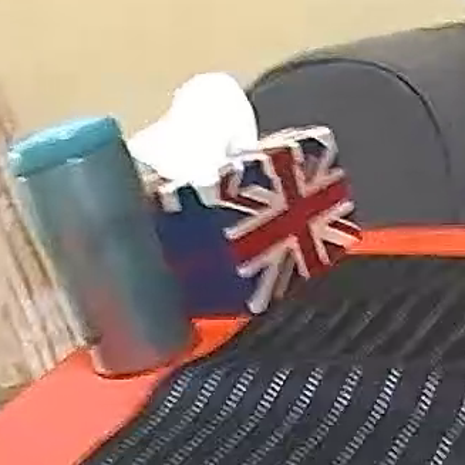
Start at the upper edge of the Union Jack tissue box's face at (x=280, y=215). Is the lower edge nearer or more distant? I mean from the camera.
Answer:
nearer
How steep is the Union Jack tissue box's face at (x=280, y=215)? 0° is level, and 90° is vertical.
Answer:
90°
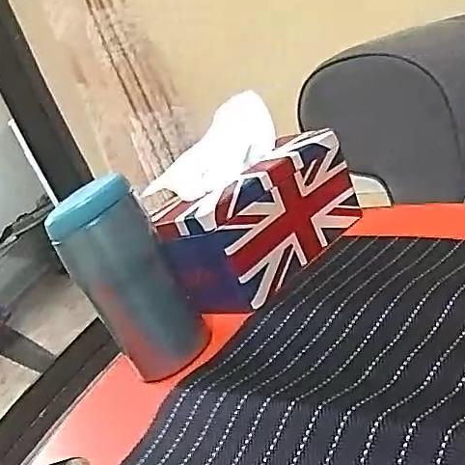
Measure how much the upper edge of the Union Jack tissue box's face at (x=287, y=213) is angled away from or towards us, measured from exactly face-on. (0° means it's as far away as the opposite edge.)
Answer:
3° away from us
